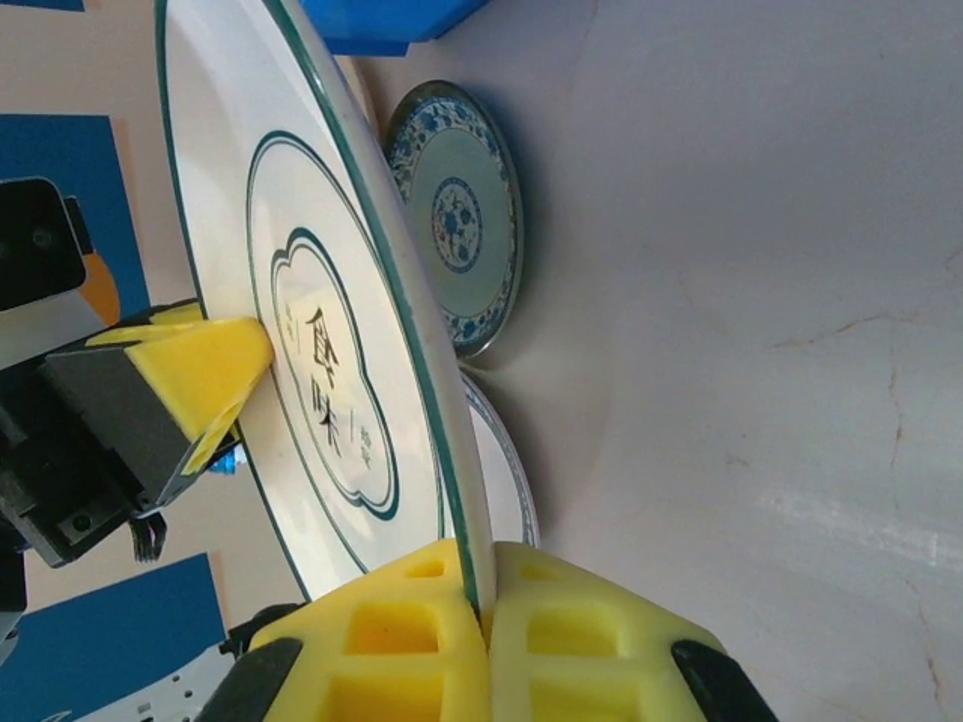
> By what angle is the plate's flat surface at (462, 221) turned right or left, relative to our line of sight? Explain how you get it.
Normal (right, down, forward): (-0.82, 0.20, -0.53)
Result: 57 degrees left.
